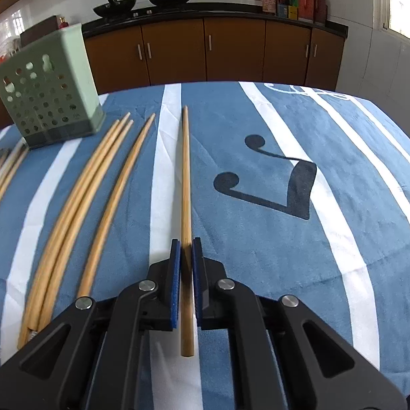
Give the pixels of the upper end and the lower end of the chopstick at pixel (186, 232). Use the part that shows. (185, 106) and (187, 356)
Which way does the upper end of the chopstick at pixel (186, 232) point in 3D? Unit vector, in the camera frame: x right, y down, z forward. [-0.06, -0.80, 0.60]
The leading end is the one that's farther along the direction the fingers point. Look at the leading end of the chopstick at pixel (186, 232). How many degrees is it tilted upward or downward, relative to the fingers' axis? up by 35°
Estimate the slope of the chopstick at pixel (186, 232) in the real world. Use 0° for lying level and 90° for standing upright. 0°
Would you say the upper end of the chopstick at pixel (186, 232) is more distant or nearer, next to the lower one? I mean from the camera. more distant
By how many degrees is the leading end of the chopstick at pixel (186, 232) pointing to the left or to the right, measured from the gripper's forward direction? 0°
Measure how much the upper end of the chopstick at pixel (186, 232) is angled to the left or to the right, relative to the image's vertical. 0°
